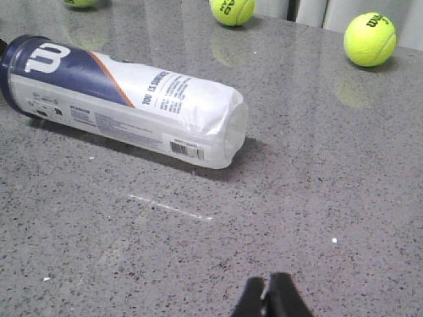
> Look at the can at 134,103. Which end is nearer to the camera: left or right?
the right end
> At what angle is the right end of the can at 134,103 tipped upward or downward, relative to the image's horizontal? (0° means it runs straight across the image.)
17 degrees downward
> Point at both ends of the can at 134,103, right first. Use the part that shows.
244,138 and 0,61
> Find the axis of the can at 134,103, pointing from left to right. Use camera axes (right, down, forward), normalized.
[0.90, 0.29, -0.31]
